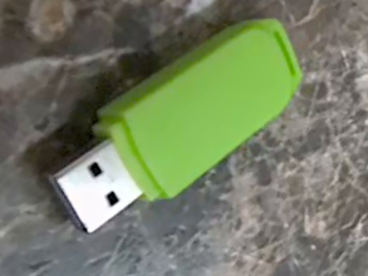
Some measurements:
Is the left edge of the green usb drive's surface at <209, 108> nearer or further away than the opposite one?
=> Nearer
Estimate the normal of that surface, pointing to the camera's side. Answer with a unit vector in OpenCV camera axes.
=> [0.58, 0.06, -0.81]
